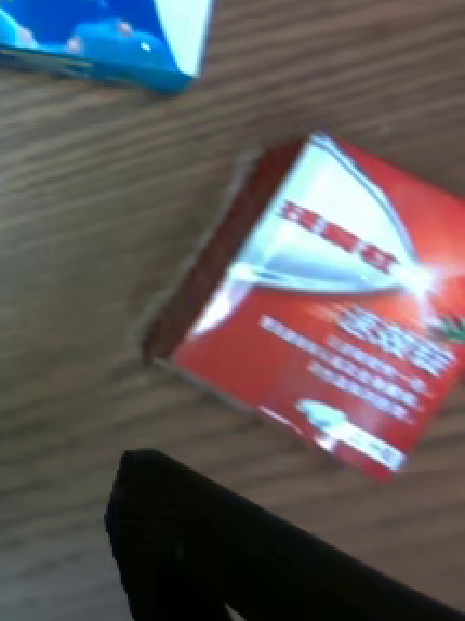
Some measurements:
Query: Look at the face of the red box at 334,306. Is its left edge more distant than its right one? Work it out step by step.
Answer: Normal (right, down, forward): (0.35, 0.06, -0.94)
Result: no
